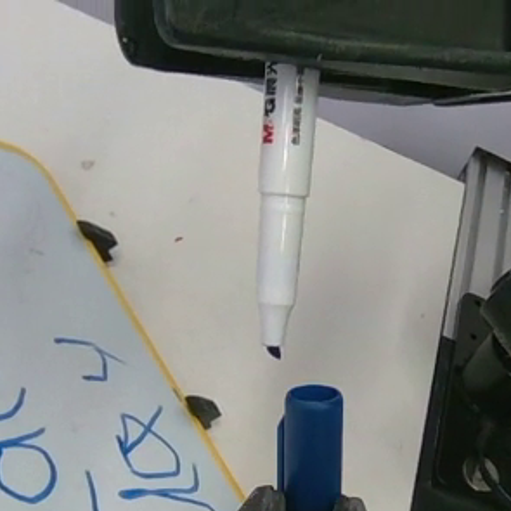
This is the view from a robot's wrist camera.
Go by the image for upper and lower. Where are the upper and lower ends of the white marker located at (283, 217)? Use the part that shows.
(295, 65) and (272, 357)
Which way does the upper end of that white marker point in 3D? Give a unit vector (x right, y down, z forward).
x=0.08, y=-0.99, z=-0.15
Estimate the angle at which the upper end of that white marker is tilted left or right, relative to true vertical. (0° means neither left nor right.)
21° left
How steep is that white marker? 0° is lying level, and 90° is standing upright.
51°
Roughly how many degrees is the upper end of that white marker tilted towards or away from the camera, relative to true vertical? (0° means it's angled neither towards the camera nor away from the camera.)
36° away from the camera
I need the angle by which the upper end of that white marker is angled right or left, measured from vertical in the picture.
5° right
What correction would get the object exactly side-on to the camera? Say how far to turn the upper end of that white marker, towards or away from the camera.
turn it 6° away from the camera
